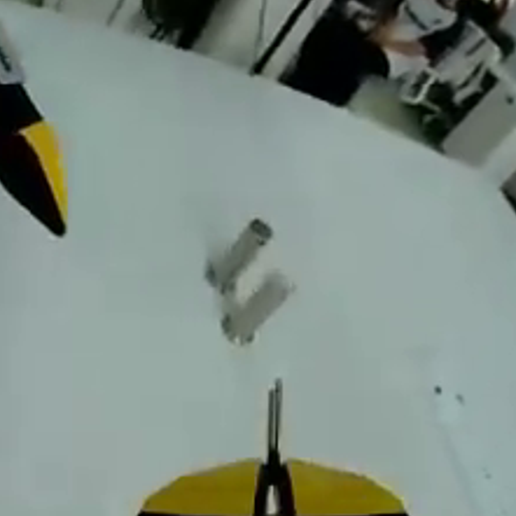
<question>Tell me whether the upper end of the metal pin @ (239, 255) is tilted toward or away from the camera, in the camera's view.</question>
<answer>toward the camera</answer>
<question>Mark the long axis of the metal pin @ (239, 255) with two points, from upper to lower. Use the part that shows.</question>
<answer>(266, 224) and (212, 285)</answer>
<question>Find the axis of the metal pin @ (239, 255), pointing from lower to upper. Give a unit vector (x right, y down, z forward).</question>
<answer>x=0.56, y=-0.59, z=-0.58</answer>
